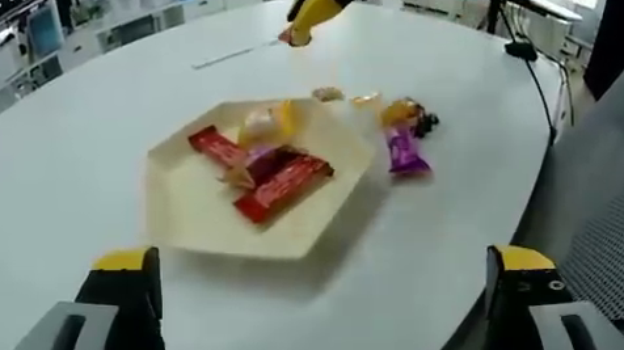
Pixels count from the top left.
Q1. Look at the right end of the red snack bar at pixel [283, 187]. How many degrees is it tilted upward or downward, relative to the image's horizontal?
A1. up by 38°

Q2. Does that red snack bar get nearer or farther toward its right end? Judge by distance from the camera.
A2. farther

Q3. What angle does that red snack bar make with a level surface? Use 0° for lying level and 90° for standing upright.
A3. 1°

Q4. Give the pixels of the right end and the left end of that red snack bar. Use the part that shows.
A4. [323, 156] and [243, 217]

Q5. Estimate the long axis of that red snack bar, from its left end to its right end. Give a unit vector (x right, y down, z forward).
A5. (0.68, -0.55, 0.48)

